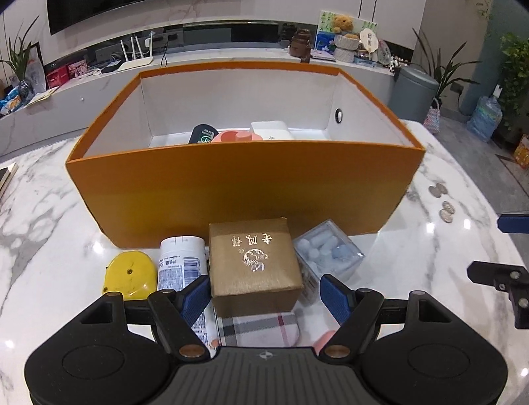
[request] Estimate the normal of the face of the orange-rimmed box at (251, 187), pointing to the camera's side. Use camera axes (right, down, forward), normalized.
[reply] x=0.12, y=0.73, z=-0.68
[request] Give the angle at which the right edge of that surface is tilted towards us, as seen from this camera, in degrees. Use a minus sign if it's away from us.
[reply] -7
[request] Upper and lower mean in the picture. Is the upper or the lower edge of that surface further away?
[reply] lower
